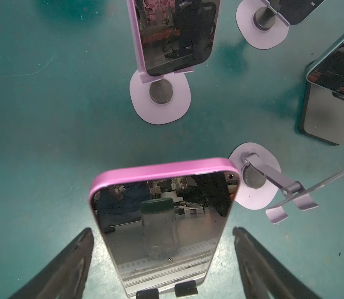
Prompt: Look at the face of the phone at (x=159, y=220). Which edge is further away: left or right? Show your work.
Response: Normal (right, down, forward): x=0.19, y=0.61, z=-0.77
Result: right

